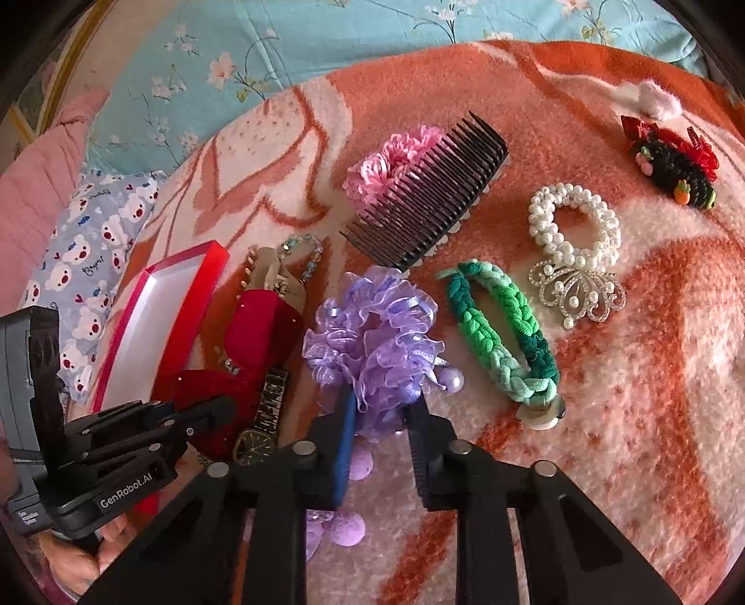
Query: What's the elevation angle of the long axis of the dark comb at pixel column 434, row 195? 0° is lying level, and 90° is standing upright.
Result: 6 degrees
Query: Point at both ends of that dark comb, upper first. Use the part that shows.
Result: column 494, row 129 and column 375, row 263
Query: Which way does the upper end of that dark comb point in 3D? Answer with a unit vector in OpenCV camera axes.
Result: [0.63, -0.77, 0.00]
